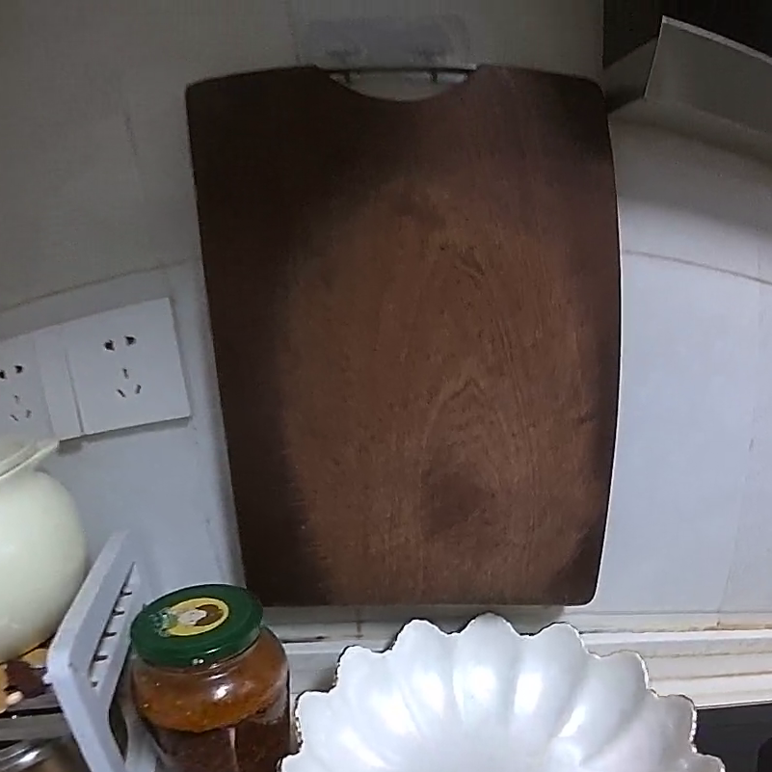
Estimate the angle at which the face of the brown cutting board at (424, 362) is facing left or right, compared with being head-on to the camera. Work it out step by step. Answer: Normal (right, down, forward): [0.03, 0.15, -0.99]
Result: Right by 6 degrees.
